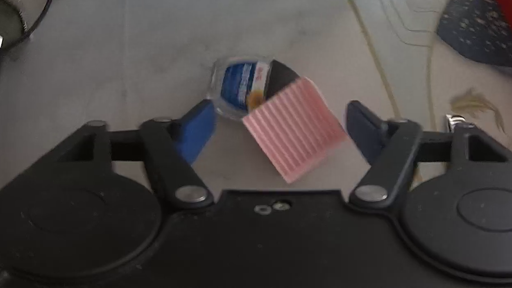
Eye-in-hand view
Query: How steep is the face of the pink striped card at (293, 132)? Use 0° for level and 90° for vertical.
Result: 10 deg.
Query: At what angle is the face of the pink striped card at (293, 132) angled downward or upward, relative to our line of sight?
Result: 0 deg.
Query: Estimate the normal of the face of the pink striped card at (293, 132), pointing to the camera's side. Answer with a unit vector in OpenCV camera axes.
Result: x=0.00, y=0.05, z=-1.00
